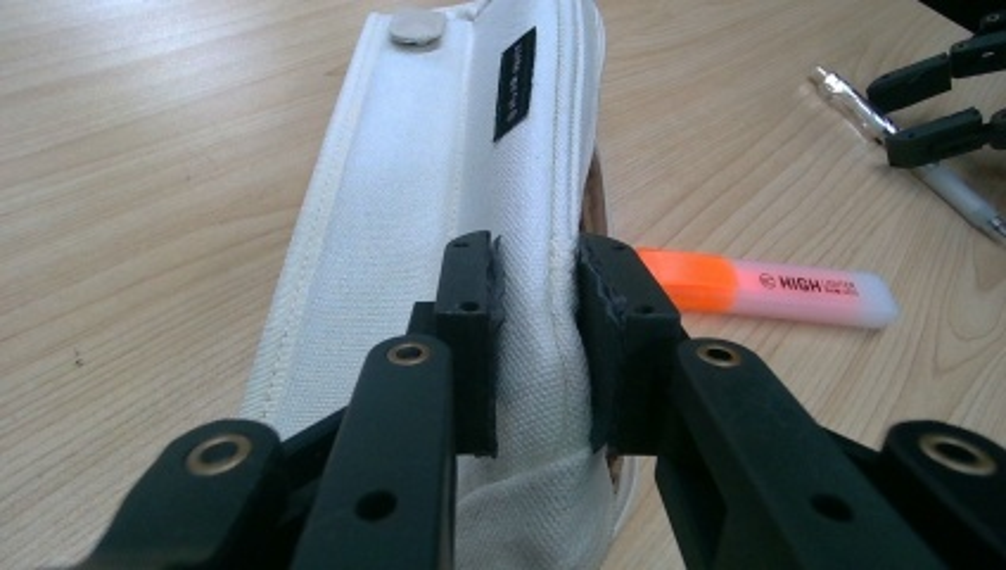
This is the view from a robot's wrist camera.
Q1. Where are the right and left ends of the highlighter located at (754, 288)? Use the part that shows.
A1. (898, 307) and (636, 272)

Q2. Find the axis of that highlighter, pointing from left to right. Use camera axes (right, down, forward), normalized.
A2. [0.98, 0.12, 0.15]

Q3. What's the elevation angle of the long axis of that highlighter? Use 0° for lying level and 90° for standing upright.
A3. 0°

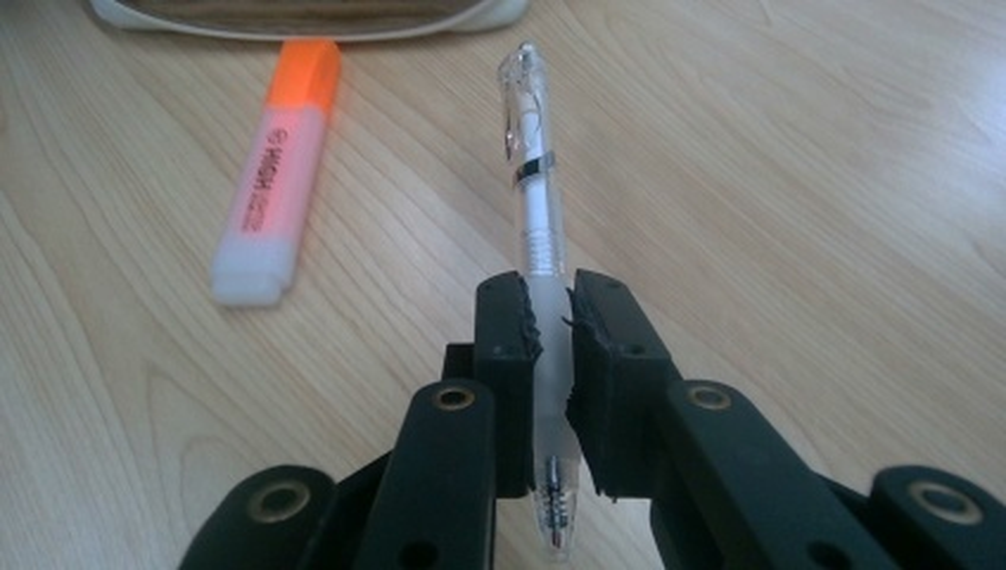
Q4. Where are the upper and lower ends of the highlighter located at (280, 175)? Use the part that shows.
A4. (320, 36) and (243, 308)

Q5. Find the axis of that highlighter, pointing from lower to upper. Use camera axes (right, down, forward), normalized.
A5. [0.02, -0.88, 0.47]

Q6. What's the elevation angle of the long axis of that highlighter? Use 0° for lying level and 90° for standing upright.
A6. 0°

